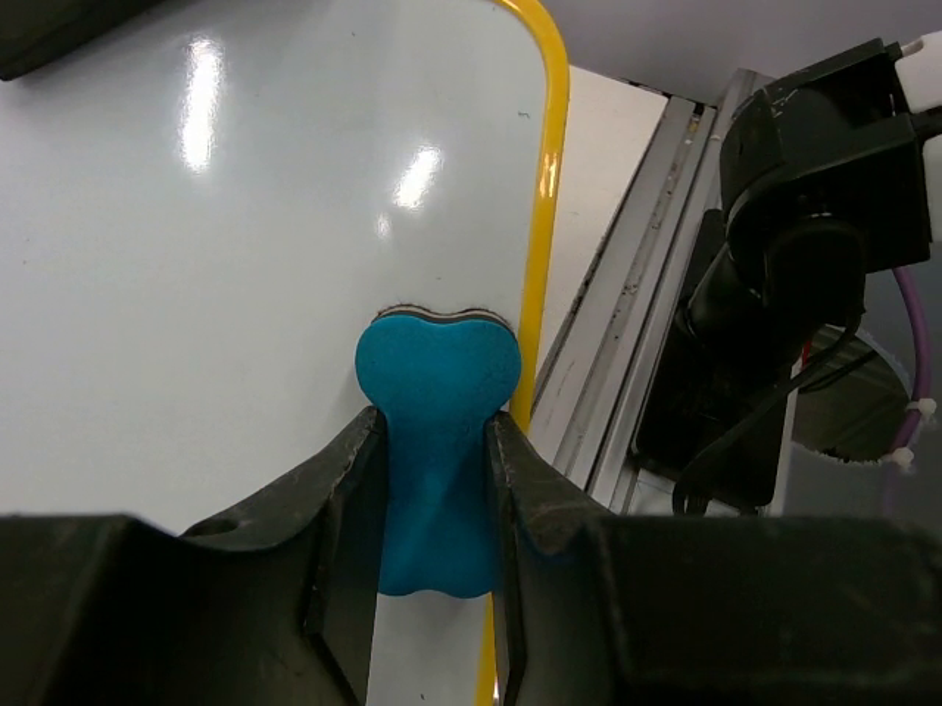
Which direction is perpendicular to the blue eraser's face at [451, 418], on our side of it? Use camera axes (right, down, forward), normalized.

x=-0.02, y=0.15, z=-0.99

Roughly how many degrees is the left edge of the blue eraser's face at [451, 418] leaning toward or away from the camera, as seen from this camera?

Away by 3 degrees.

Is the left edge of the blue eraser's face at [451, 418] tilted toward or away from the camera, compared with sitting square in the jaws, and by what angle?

Away by 1 degree.

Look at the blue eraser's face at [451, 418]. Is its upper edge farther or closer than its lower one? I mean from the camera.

Closer.

